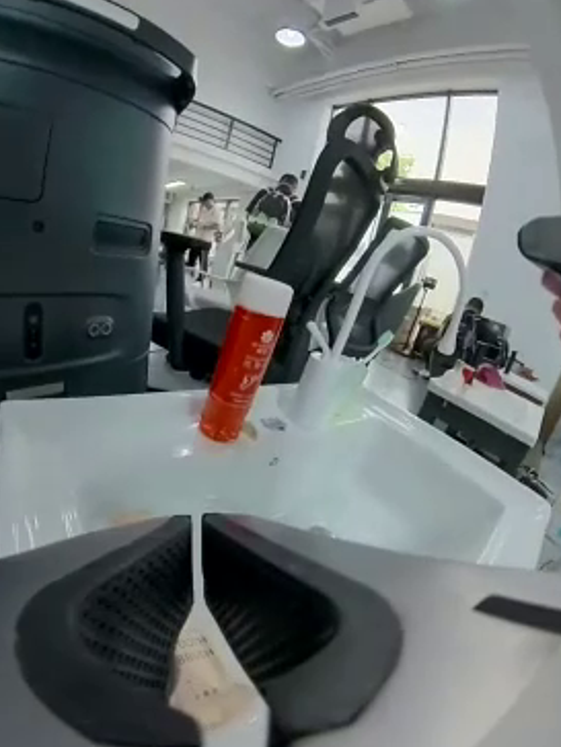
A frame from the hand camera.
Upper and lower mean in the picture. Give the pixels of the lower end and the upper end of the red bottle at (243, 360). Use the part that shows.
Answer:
(216, 442) and (270, 277)
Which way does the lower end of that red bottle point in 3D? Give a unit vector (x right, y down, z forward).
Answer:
[-0.34, 0.88, 0.33]
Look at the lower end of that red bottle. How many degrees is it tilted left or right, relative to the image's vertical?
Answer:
18 degrees left
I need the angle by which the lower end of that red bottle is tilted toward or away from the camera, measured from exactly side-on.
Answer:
21 degrees away from the camera
